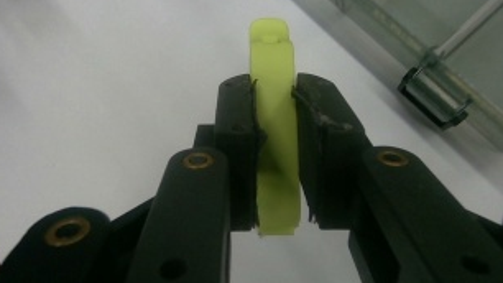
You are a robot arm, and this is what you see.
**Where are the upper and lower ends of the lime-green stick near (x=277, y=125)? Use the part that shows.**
(x=272, y=18) and (x=281, y=234)

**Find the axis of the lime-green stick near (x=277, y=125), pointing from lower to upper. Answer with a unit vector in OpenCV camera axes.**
(-0.04, -1.00, 0.03)

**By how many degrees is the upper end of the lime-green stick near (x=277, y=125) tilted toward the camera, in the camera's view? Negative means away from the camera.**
-5

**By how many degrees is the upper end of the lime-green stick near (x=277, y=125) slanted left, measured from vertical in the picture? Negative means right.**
3

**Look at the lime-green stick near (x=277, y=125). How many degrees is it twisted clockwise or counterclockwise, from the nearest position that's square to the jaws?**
Counterclockwise by 2°

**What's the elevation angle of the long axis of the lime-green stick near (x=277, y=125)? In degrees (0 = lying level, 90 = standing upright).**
2°

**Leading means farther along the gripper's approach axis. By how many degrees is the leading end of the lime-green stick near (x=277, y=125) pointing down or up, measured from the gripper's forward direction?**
Up by 66°

